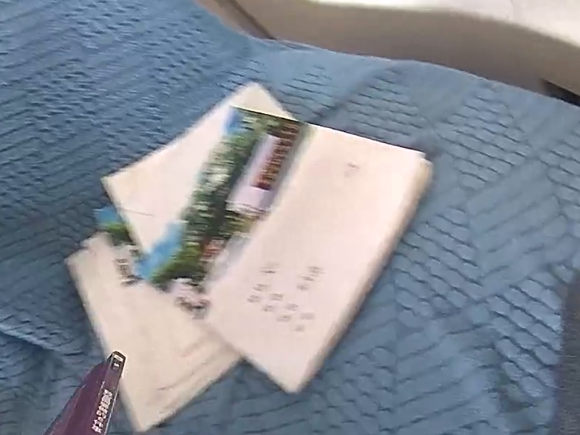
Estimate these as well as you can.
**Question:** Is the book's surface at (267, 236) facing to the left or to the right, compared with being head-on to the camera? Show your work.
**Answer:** Normal (right, down, forward): x=-0.42, y=-0.50, z=-0.76
Result: left

